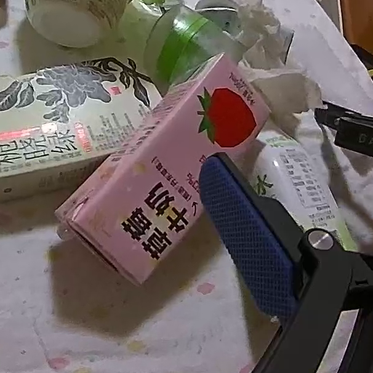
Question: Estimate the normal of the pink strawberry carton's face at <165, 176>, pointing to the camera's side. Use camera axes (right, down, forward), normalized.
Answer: [0.51, 0.02, -0.86]

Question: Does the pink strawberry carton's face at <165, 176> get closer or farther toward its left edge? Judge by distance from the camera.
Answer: Closer

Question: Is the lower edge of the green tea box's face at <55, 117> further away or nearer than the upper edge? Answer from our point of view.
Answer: Nearer

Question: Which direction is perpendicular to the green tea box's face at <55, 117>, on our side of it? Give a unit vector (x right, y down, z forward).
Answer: [0.35, -0.45, -0.82]

